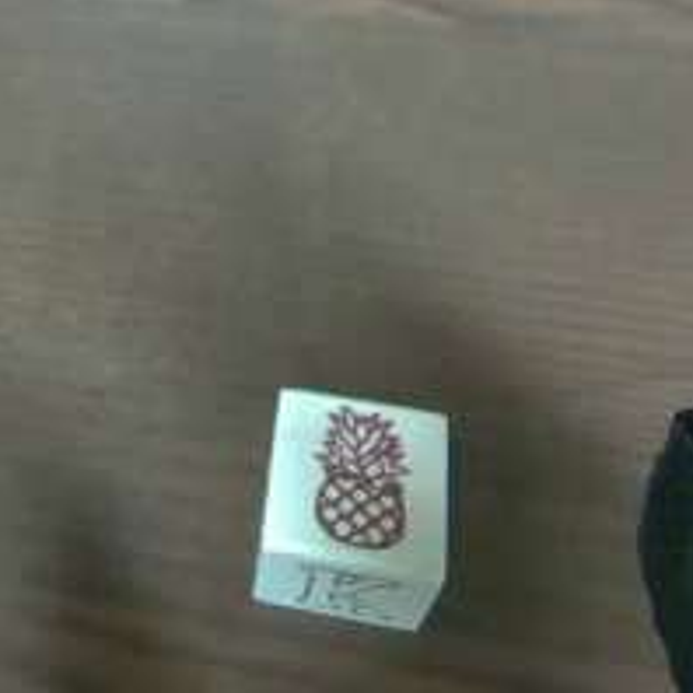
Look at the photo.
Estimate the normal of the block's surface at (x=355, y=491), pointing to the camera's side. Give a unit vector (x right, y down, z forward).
(0.13, -0.47, -0.87)
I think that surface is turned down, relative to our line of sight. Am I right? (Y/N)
N
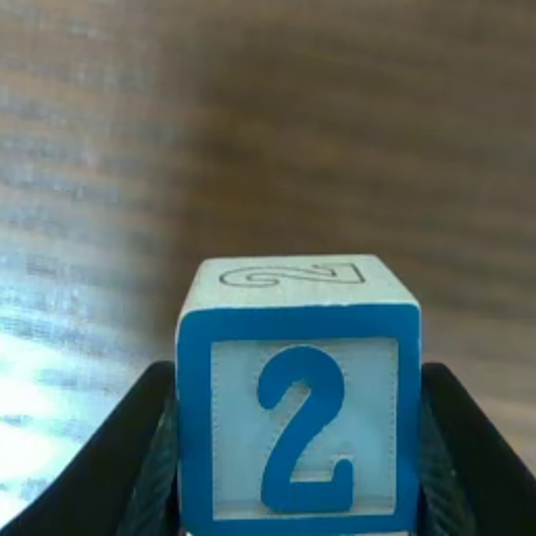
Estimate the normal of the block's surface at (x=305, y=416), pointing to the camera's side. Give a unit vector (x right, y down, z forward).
(0.04, 0.22, -0.97)
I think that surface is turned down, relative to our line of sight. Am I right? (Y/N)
Y
